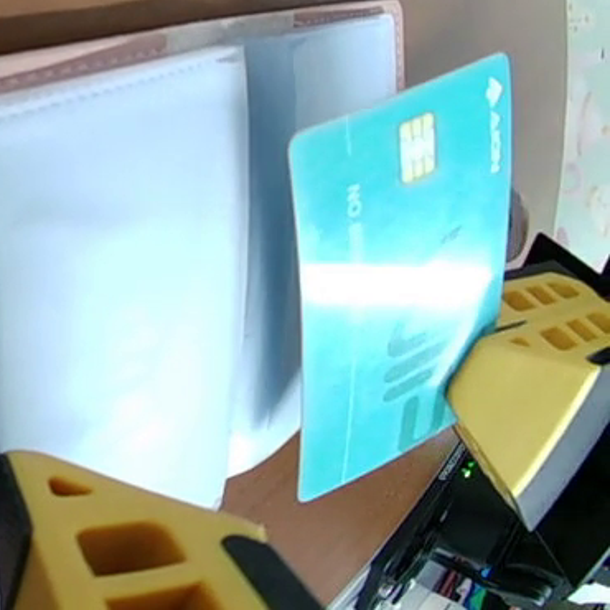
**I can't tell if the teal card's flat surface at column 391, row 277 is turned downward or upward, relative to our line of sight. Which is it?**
down

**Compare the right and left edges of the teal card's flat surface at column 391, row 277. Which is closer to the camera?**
left

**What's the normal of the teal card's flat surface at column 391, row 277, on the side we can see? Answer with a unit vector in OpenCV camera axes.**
[0.45, 0.46, -0.77]

